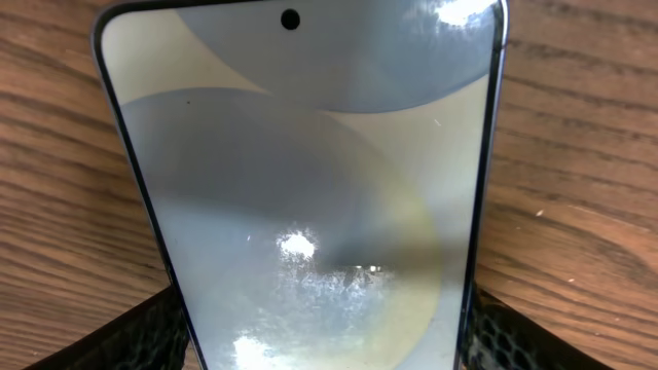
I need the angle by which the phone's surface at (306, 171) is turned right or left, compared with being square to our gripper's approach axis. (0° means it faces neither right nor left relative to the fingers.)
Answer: 1° left
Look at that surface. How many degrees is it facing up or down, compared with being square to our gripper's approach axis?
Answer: 2° up
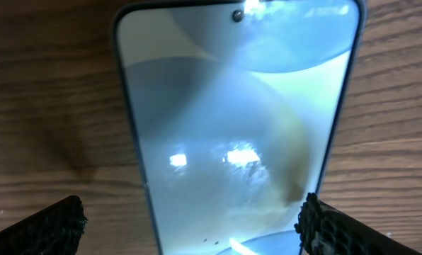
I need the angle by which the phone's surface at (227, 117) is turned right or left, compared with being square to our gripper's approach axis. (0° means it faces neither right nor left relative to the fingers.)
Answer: 2° right
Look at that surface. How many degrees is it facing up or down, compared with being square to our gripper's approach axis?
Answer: 6° down
